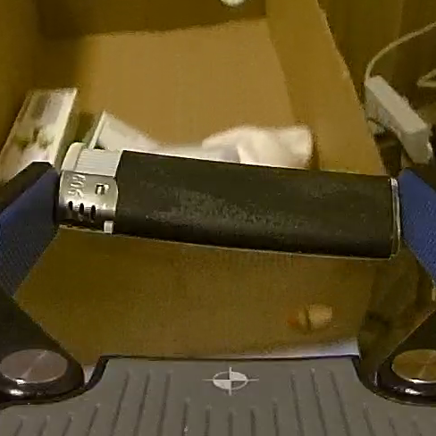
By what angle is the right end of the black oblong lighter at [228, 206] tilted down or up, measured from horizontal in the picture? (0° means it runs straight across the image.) Down by 6 degrees
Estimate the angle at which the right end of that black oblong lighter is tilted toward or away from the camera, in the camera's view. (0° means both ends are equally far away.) Away from the camera by 1 degree
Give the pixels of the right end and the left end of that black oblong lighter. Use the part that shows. [399, 219] and [59, 184]
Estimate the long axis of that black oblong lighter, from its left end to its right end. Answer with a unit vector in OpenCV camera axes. [0.99, 0.11, 0.00]
